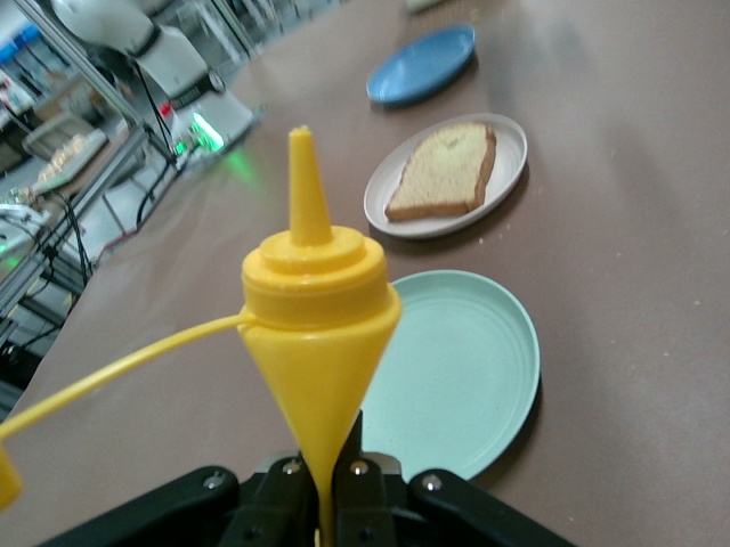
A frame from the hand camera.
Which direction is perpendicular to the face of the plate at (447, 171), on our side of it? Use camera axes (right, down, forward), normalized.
x=-0.48, y=-0.61, z=-0.63
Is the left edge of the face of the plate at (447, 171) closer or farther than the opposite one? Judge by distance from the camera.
Farther
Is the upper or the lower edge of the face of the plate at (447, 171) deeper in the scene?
The upper edge
